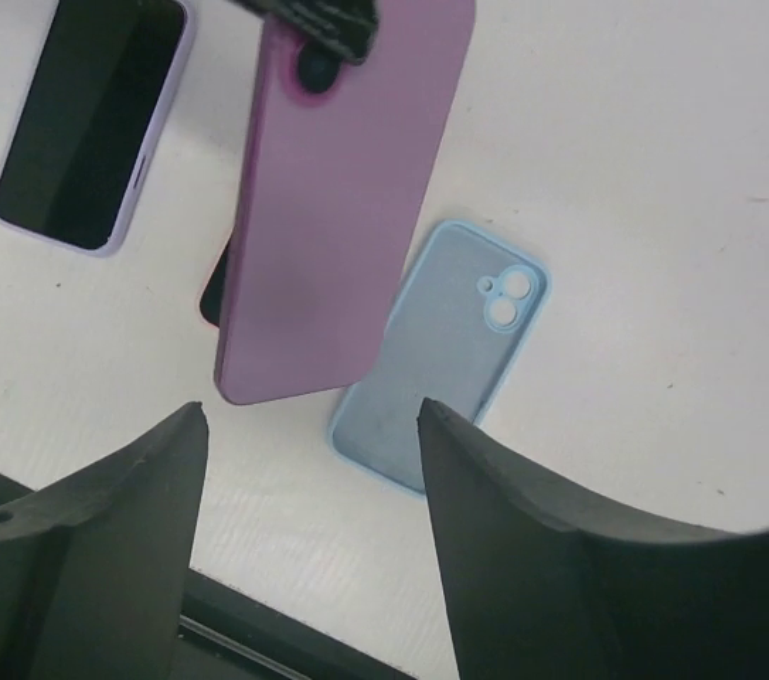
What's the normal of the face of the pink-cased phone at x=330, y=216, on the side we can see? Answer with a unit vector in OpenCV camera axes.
[0.62, 0.51, -0.60]
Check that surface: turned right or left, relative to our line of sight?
right
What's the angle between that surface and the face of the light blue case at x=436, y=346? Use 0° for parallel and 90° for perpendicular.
46 deg
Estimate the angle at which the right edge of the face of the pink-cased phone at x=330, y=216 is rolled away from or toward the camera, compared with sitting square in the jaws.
33 deg away
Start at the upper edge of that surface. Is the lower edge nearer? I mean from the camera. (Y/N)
N
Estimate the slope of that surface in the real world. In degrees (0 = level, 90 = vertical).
46 deg
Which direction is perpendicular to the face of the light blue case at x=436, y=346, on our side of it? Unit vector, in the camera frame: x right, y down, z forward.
[0.15, 0.02, -0.99]
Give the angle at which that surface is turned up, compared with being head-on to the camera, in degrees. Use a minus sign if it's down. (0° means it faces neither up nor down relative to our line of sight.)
-2
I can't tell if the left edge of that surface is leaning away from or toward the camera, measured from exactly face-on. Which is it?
toward
